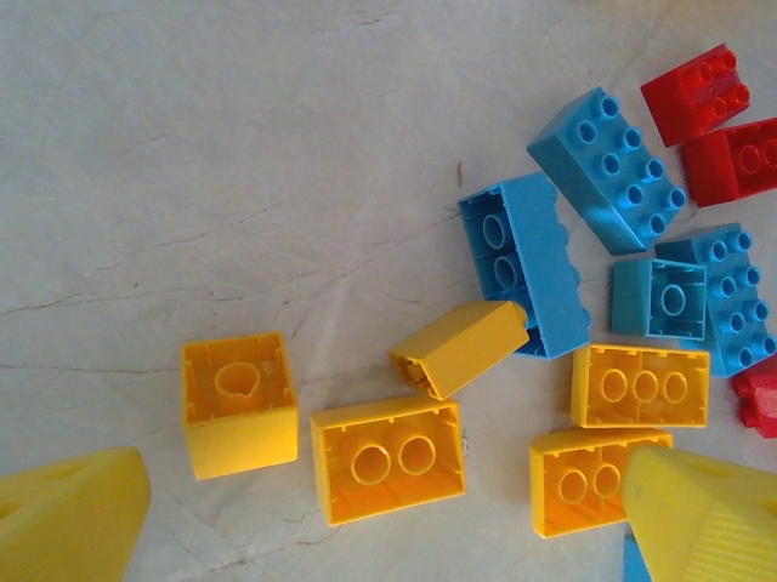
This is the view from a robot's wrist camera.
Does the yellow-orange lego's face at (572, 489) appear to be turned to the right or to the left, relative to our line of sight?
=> to the right
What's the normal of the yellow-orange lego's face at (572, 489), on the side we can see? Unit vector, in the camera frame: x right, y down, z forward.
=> x=0.34, y=-0.10, z=-0.94
